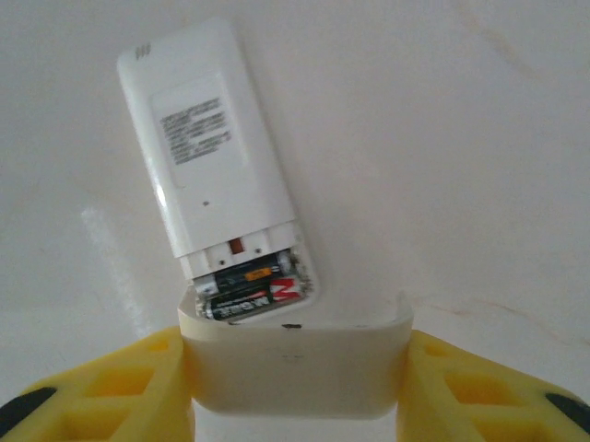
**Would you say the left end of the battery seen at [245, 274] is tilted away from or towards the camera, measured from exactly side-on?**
away

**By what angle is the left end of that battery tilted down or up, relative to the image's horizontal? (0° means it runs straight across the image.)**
down by 18°

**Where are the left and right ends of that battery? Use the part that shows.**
[195, 290] and [292, 259]

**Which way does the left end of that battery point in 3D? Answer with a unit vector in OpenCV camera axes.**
x=-0.95, y=0.31, z=0.09

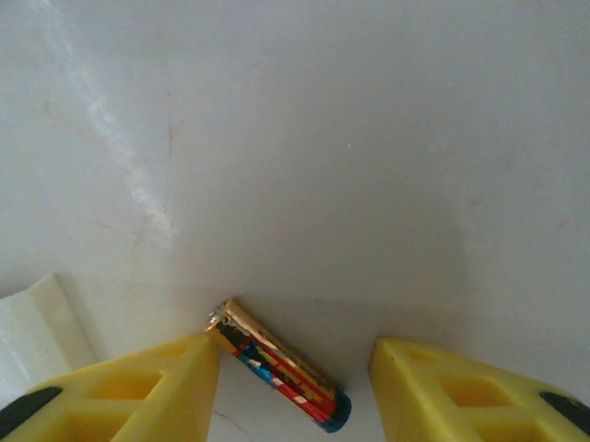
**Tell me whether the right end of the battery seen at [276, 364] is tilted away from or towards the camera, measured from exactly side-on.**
away

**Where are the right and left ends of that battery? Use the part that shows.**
[345, 422] and [212, 311]

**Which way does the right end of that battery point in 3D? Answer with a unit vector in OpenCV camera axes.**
x=0.74, y=0.67, z=0.09

